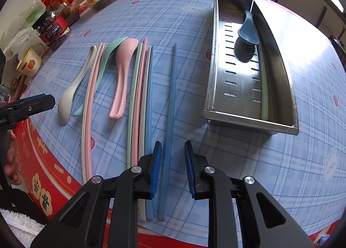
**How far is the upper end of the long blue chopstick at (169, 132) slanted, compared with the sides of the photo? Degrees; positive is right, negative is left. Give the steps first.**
Ends: upper (176, 43); lower (162, 220)
Result: 5

